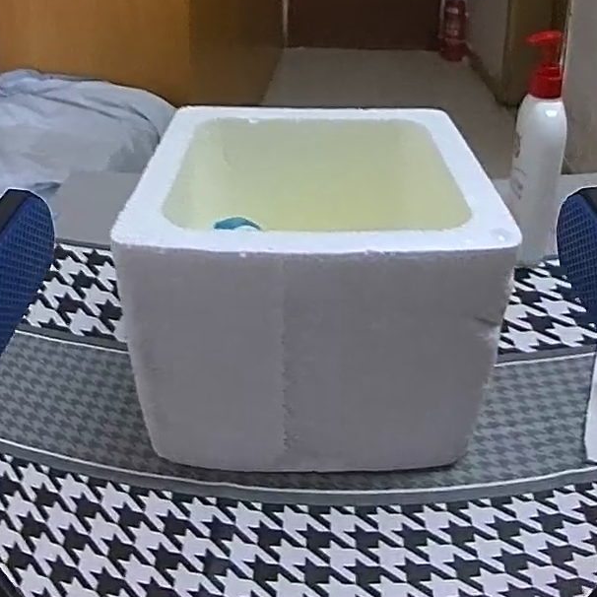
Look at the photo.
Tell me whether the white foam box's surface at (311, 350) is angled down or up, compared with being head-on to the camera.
down
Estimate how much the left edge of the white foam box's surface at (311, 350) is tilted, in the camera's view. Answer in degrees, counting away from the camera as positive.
-2
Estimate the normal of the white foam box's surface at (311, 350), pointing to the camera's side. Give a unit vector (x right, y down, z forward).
(0.01, 0.62, -0.79)
